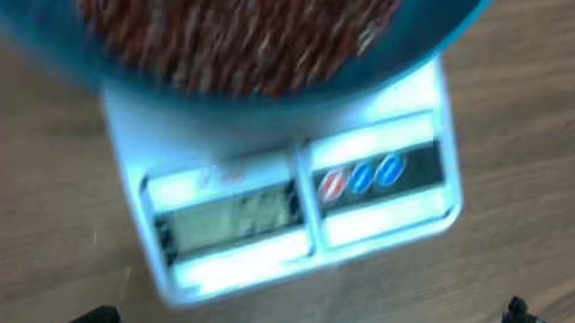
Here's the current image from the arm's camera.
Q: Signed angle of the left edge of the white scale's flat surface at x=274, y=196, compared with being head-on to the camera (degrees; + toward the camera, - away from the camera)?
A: 4
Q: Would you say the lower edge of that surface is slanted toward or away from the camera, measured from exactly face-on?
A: away from the camera
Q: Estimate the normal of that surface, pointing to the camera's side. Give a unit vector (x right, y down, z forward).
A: x=0.10, y=0.09, z=-0.99
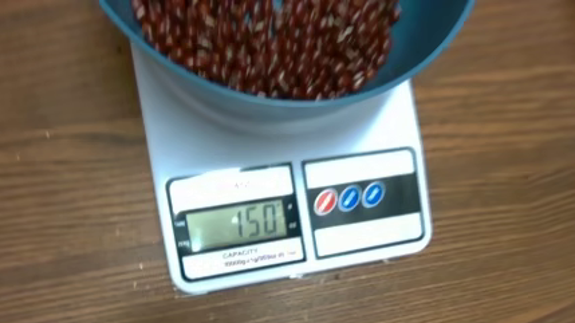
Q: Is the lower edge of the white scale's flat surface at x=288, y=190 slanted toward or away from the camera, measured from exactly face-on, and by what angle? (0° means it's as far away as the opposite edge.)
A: toward the camera by 3°
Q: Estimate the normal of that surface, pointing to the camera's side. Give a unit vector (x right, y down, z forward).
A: x=0.15, y=-0.12, z=-0.98
